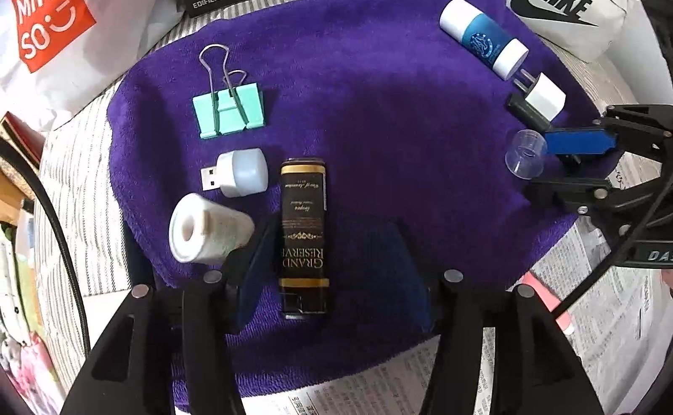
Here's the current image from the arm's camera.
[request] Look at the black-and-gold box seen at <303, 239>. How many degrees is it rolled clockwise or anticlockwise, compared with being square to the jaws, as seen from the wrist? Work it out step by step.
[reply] Ends: upper <304, 158>; lower <305, 319>
Axis, lower to upper (right, down, forward): (-0.04, -0.96, 0.26)
Fingers: (-0.03, -0.43, 0.90)
Result: 2 degrees anticlockwise.
